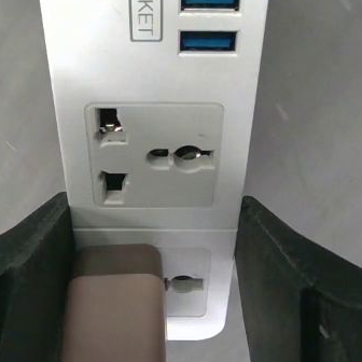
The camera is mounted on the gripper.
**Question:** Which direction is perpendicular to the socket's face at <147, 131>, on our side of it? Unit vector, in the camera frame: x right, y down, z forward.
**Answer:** x=0.06, y=0.62, z=-0.78

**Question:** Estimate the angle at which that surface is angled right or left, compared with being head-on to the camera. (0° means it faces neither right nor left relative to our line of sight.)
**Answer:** 0°.

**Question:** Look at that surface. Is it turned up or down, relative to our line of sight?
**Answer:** Down.

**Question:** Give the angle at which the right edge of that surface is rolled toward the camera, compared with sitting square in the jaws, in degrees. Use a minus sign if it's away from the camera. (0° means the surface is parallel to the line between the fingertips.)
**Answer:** -2

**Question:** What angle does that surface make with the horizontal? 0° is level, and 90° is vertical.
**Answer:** 3°.

